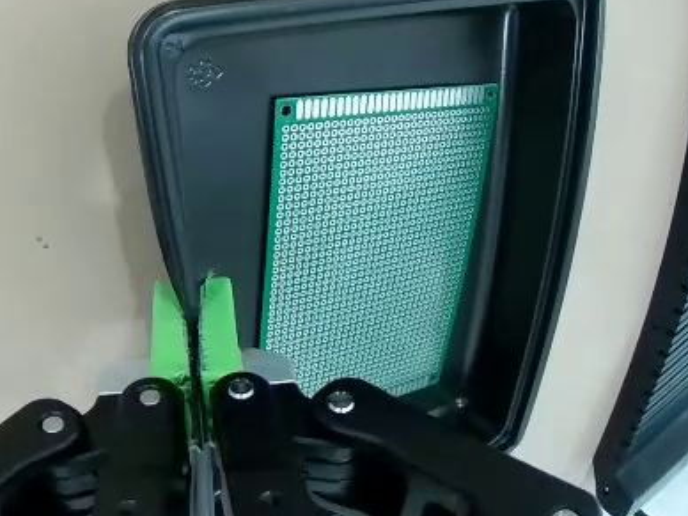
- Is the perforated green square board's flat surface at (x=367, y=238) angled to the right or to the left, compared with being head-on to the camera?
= Right
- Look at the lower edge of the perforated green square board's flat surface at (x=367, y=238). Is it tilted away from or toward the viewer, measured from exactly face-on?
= Away
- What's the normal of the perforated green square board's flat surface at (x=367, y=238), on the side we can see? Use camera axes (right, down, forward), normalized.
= (0.50, 0.47, -0.73)
